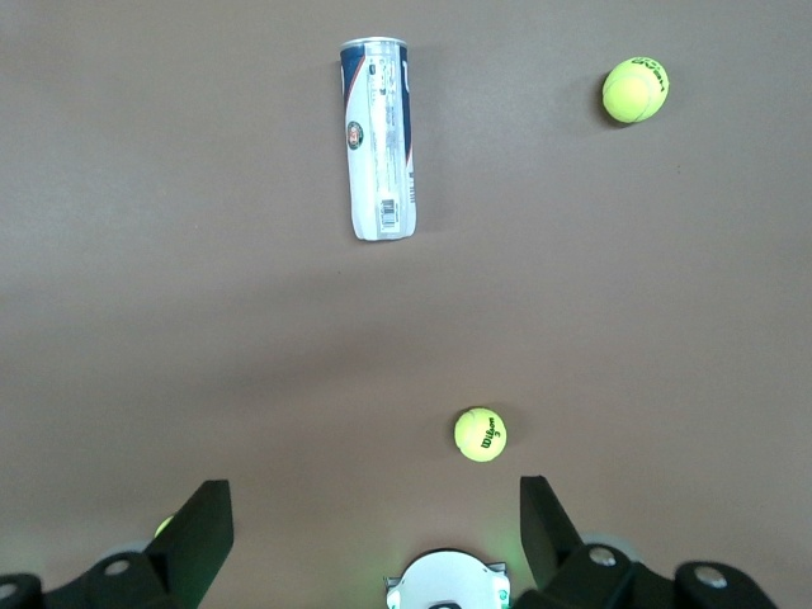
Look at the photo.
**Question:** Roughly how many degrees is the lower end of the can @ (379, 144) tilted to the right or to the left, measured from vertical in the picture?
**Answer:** 6° right

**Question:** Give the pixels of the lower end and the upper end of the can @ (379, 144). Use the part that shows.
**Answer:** (389, 239) and (369, 38)

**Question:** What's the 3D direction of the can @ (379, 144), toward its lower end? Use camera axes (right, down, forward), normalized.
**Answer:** (0.09, 0.96, 0.27)

